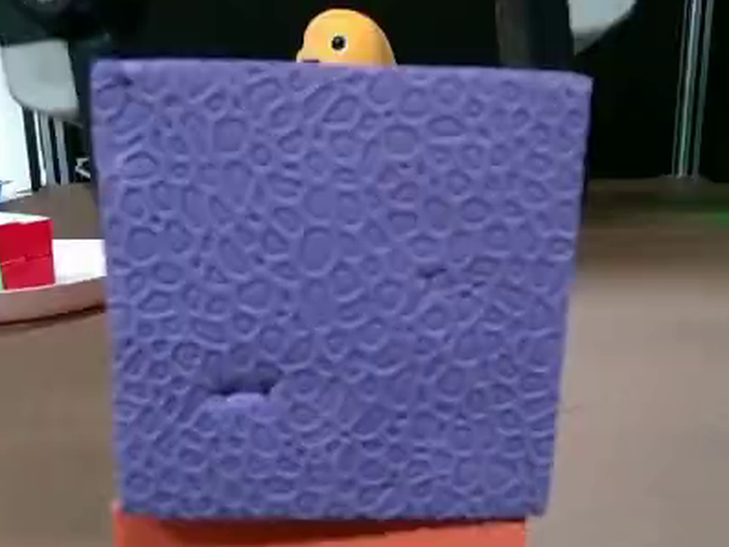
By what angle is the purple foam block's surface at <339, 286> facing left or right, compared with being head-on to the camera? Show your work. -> Normal (right, down, forward): x=0.05, y=0.21, z=-0.98
Result: 1° right
